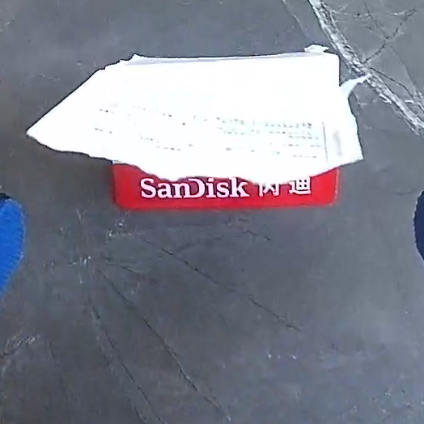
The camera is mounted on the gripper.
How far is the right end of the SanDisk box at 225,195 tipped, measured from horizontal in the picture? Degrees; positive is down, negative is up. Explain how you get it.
Ends: right 338,192; left 111,192
Result: 0
